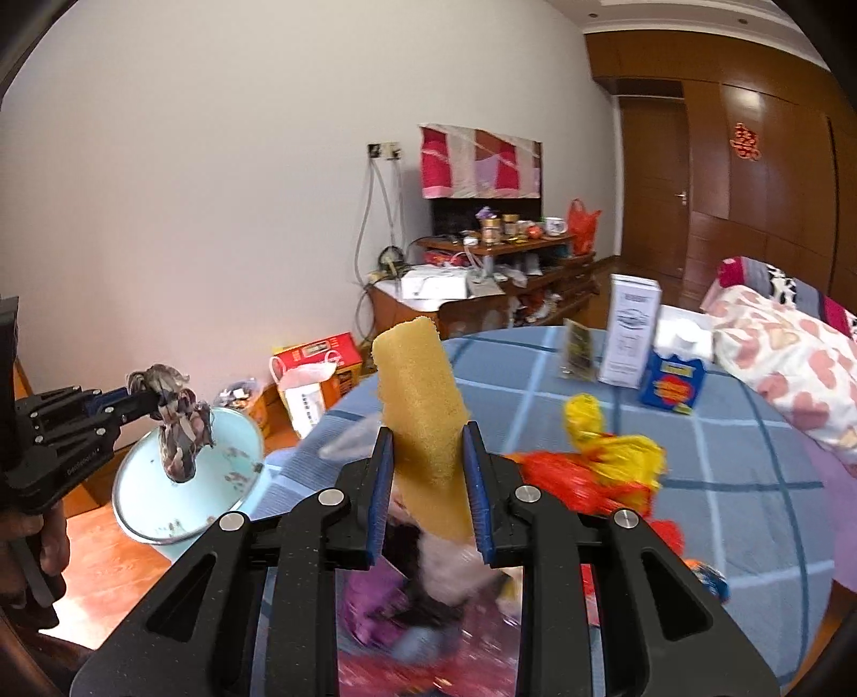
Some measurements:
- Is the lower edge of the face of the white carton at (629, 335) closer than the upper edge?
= no
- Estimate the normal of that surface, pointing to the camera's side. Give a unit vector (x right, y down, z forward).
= x=-0.48, y=0.45, z=-0.75
